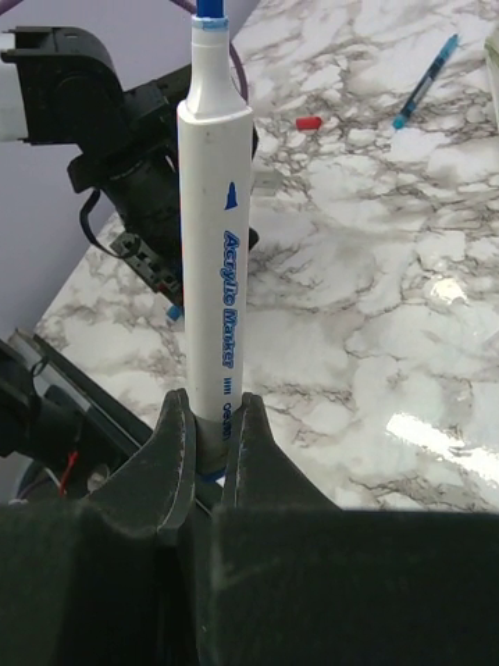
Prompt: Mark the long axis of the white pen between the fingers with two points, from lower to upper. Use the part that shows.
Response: (214, 466) and (214, 0)

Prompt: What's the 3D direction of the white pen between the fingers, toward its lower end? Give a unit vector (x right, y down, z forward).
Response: [-0.04, 0.82, 0.57]

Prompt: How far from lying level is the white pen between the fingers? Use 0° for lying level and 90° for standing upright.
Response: 48°.

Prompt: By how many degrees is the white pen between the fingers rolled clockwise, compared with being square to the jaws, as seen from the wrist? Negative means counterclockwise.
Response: 2

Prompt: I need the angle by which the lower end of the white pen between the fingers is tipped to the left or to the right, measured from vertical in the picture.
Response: 0°.

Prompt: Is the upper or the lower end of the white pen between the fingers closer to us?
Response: Upper.

